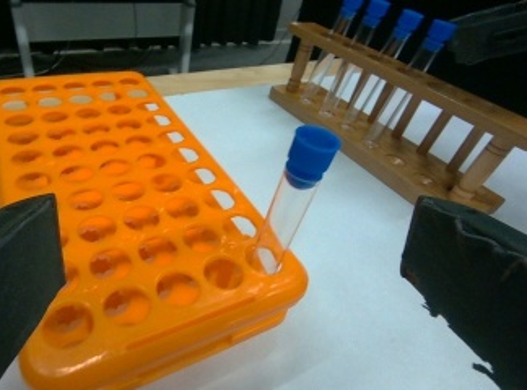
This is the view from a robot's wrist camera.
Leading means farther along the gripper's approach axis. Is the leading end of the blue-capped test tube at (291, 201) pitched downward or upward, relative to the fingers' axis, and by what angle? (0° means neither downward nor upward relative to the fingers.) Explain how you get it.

Ends: lower (259, 270); upper (325, 129)
Axis, upper to lower (right, down, forward): [-0.27, 0.72, 0.63]
Fingers: [-0.17, -0.30, 0.94]
Result: 65 degrees down

